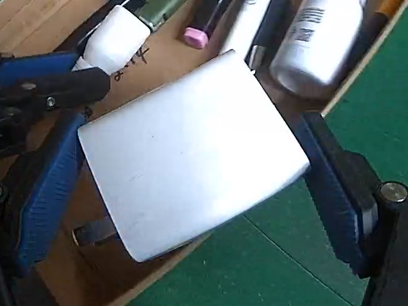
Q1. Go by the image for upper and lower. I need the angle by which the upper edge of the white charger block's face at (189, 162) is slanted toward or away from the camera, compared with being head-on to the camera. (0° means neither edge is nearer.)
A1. 12° away

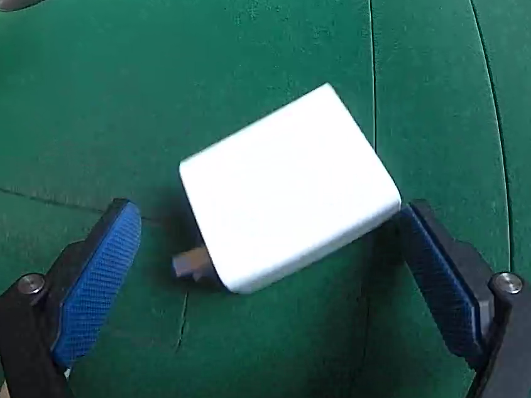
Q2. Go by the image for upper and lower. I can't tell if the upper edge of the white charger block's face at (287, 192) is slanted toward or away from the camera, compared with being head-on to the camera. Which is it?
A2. away

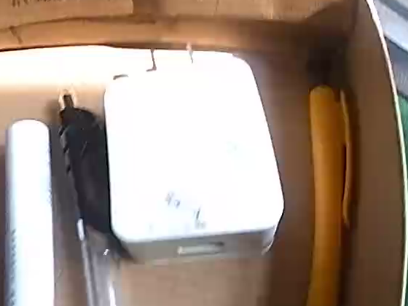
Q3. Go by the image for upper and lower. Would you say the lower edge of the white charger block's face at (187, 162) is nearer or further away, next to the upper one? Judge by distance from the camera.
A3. nearer

